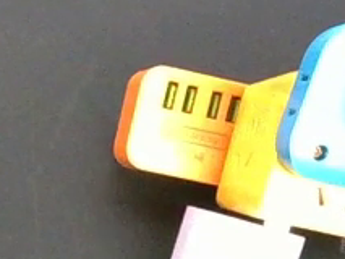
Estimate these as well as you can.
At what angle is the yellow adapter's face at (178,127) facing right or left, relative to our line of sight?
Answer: right by 13 deg
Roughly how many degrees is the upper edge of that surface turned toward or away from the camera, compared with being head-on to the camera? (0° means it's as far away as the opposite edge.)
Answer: away by 3 deg
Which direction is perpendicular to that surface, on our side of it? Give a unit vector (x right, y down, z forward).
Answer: x=0.22, y=-0.05, z=-0.97
